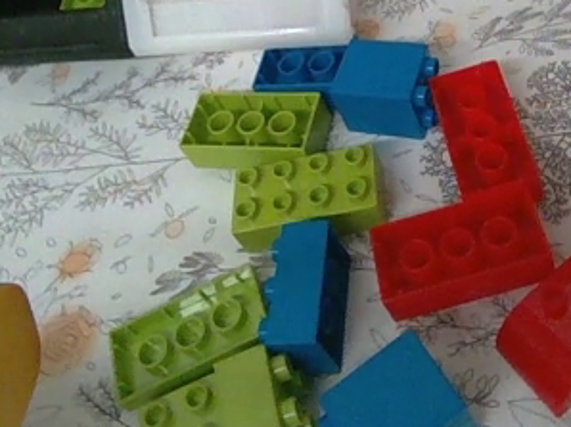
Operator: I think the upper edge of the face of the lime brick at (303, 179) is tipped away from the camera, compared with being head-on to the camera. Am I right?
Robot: yes
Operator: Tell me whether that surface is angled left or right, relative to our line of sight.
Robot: left
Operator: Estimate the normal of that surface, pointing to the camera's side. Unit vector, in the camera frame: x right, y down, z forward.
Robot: (-0.33, -0.47, -0.82)
